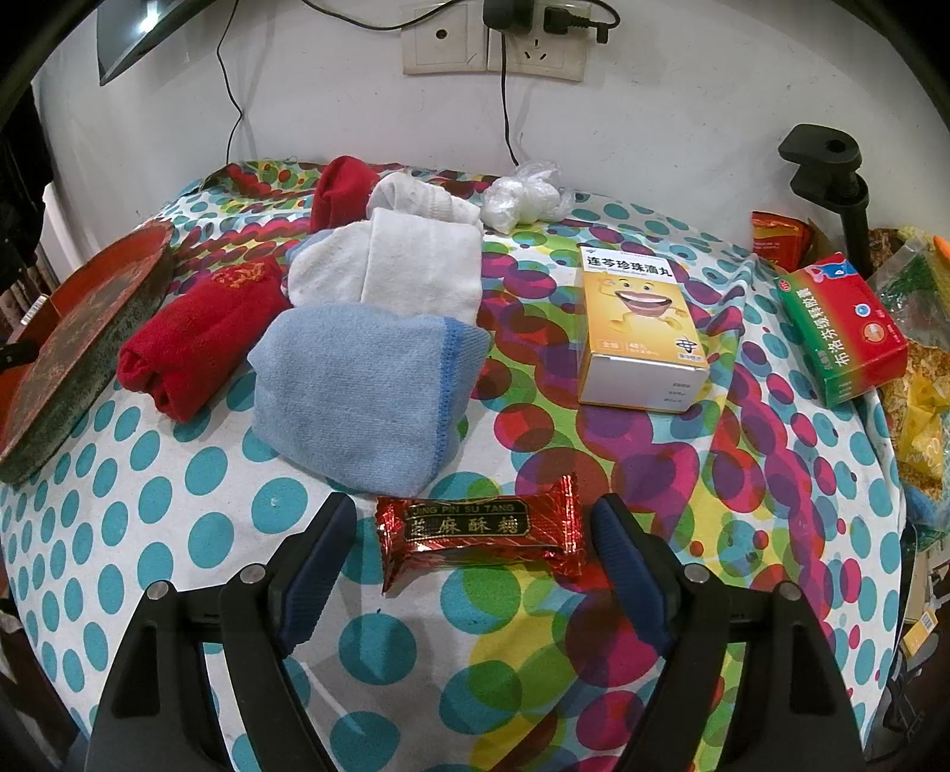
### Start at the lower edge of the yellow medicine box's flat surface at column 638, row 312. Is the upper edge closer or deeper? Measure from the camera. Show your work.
Normal (right, down, forward): (-0.06, -0.64, -0.77)
Result: deeper

